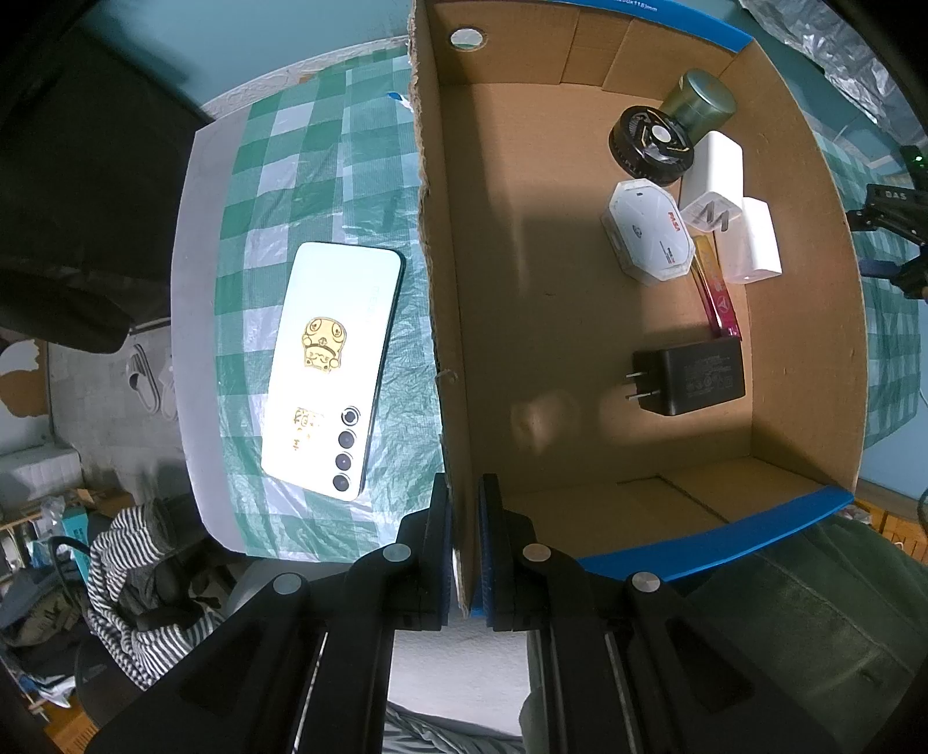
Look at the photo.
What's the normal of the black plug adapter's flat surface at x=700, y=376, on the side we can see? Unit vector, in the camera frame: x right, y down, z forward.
[-0.05, 0.03, -1.00]
